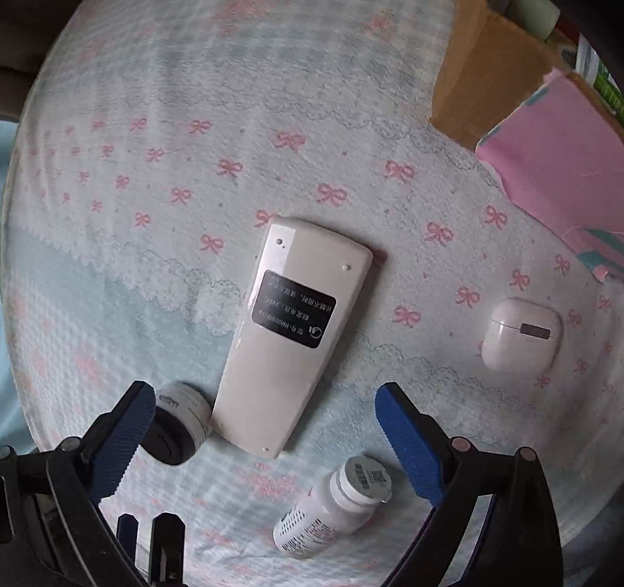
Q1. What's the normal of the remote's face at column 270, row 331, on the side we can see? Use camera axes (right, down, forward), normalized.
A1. x=-0.17, y=0.21, z=-0.96

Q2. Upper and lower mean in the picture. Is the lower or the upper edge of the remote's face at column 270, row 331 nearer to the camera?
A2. upper

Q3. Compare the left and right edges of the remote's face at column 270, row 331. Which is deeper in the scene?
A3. left

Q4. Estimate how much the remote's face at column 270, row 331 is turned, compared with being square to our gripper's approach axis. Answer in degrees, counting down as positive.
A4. 1

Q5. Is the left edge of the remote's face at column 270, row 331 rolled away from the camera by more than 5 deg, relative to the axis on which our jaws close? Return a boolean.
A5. true

